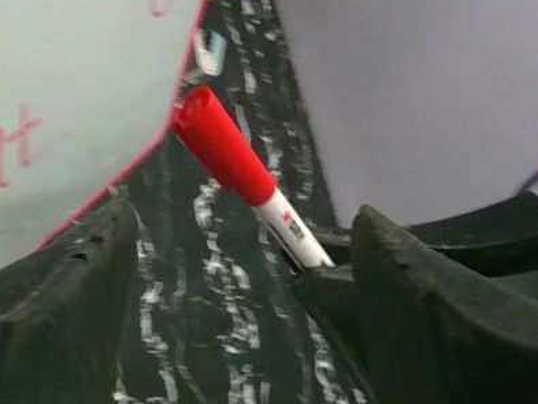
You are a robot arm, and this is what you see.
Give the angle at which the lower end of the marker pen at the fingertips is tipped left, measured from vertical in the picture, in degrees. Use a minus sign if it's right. -40
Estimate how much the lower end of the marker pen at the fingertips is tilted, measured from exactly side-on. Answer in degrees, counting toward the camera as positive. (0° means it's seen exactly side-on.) -46
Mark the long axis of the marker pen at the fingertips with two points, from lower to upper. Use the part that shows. [324, 271] and [181, 100]
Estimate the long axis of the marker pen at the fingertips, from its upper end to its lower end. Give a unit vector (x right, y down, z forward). x=0.44, y=0.53, z=0.73
